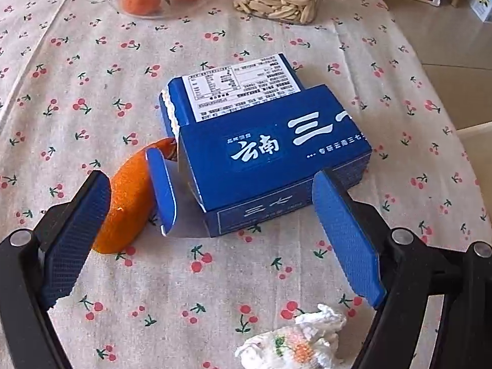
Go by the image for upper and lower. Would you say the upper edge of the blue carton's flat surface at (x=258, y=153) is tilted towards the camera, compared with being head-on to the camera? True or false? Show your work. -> Normal (right, down, forward): (0.07, -0.37, -0.93)
Result: false
